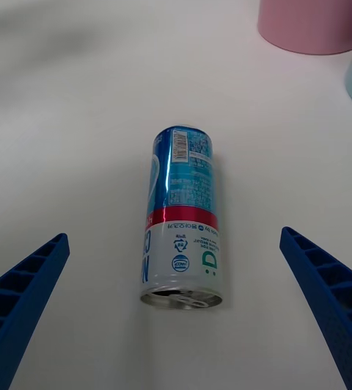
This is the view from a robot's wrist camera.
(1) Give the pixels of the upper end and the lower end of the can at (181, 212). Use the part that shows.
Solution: (180, 125) and (183, 308)
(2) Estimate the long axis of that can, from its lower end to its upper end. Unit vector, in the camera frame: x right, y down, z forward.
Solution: (0.00, -0.86, 0.51)
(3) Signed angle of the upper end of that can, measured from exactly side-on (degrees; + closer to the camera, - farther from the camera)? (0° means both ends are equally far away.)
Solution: -30
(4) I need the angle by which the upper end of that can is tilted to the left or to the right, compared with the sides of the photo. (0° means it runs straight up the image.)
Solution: 1 deg left
